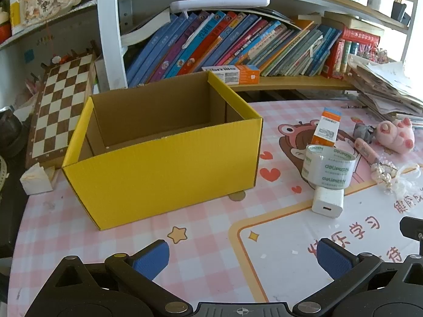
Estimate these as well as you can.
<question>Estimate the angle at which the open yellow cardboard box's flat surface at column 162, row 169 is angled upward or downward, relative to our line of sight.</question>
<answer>39° down</answer>
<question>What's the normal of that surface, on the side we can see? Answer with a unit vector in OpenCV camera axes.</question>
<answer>[0.32, 0.59, -0.74]</answer>
